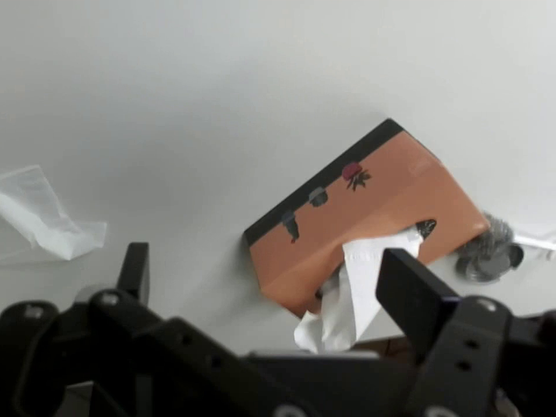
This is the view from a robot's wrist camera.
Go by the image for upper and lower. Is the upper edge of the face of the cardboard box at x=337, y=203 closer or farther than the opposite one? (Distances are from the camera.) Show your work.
Normal (right, down, forward): (-0.63, -0.56, -0.55)
Result: farther
